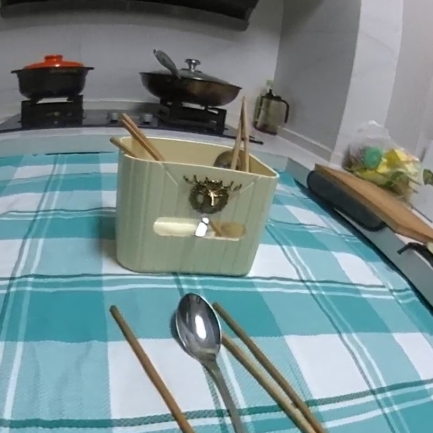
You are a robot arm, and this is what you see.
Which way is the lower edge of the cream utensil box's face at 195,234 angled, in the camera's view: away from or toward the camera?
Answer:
Away
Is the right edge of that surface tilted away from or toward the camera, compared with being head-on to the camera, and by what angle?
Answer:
14 deg away
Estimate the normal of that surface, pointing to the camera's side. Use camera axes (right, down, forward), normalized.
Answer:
[0.27, 0.42, -0.86]
